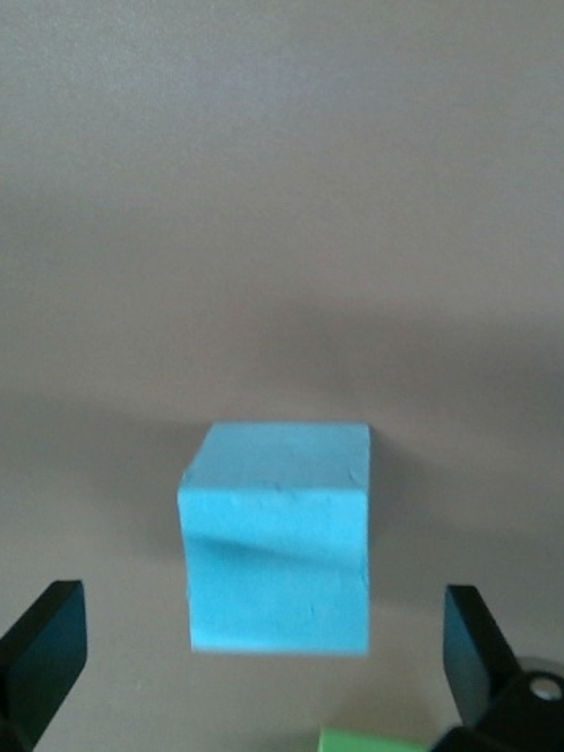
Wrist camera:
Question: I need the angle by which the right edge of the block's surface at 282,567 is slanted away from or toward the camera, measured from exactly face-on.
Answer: 7° toward the camera

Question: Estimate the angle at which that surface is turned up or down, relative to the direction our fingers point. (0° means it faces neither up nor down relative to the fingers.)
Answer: 8° down

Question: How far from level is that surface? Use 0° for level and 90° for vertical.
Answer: 2°

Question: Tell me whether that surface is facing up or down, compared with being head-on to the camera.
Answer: Down

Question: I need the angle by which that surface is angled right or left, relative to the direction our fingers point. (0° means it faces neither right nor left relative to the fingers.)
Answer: 4° left

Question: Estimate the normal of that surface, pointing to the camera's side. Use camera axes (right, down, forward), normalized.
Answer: [-0.10, 0.26, -0.96]

